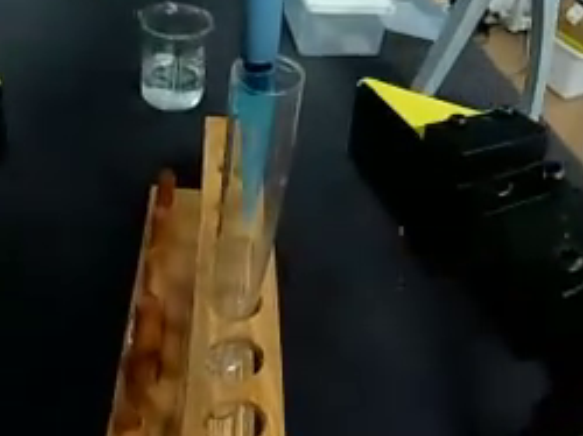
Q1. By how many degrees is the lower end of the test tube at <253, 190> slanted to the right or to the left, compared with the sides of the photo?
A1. to the left by 7°

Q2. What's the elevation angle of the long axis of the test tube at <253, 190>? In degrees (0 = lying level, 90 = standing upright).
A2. 86°

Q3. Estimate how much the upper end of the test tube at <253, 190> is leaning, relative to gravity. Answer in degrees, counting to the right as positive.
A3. -3

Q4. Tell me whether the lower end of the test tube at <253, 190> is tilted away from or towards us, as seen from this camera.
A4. away from us

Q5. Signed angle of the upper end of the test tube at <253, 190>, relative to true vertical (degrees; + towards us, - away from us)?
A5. 1

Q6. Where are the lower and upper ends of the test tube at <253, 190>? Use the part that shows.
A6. <234, 319> and <268, 58>

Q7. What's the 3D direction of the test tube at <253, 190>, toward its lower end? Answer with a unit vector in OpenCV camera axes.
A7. (-0.11, 0.63, 0.77)

